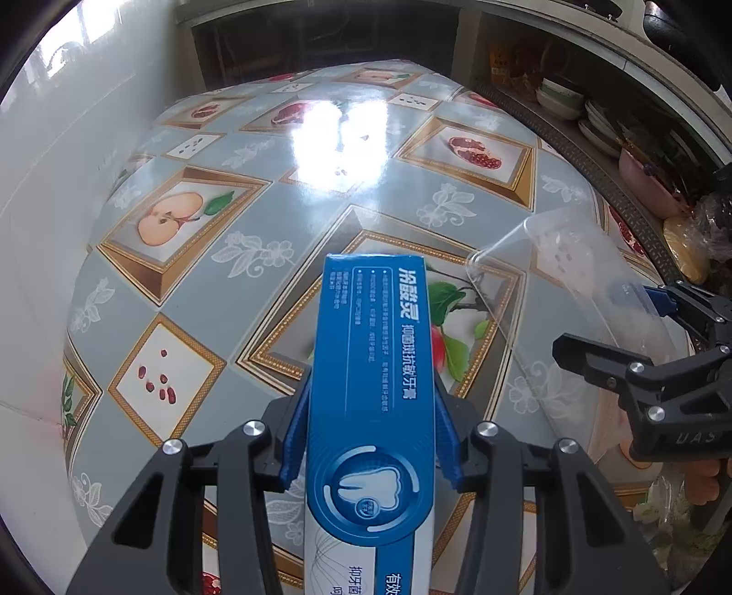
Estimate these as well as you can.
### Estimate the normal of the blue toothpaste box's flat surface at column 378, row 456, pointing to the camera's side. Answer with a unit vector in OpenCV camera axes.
x=-0.07, y=-0.40, z=-0.91

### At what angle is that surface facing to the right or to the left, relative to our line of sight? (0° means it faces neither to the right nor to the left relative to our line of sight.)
1 degree left

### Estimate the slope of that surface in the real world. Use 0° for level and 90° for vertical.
8 degrees

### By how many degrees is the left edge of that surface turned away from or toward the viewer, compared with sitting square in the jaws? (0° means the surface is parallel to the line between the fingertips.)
5 degrees away

